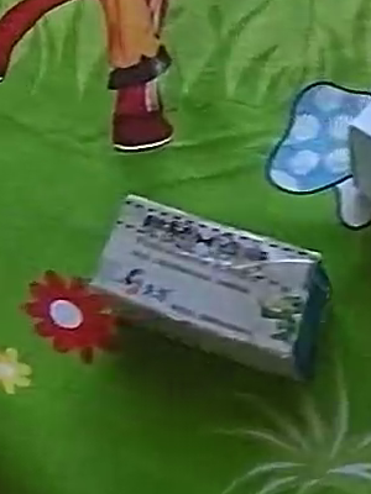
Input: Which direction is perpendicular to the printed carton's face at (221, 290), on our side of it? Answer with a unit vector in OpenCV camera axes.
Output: [-0.31, -0.42, -0.85]
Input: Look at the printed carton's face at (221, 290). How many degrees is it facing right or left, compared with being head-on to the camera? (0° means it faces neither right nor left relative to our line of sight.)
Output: Left by 17 deg
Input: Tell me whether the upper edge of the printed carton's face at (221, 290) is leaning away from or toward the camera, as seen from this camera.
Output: Away from the camera
